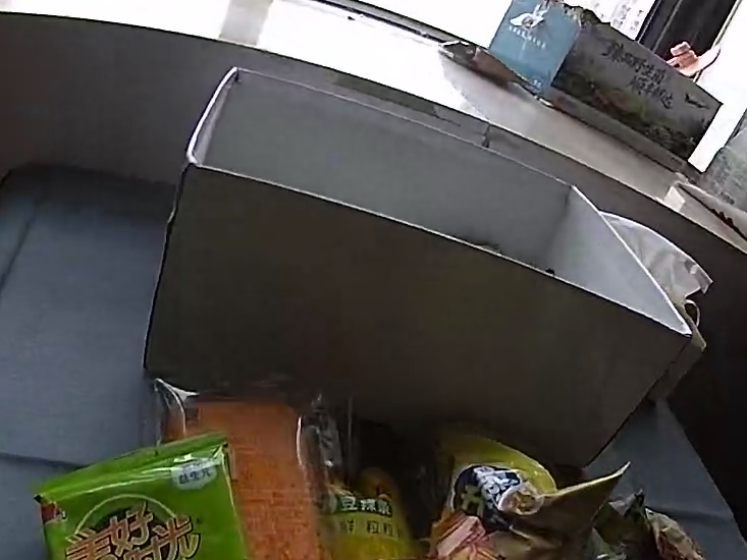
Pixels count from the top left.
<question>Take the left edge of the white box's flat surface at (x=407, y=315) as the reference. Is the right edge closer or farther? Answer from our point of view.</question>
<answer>Farther.</answer>
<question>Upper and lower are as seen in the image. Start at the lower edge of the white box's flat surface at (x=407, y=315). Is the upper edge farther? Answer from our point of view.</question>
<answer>No.</answer>
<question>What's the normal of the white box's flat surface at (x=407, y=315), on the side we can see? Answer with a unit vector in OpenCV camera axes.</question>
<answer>(0.10, 0.51, -0.85)</answer>
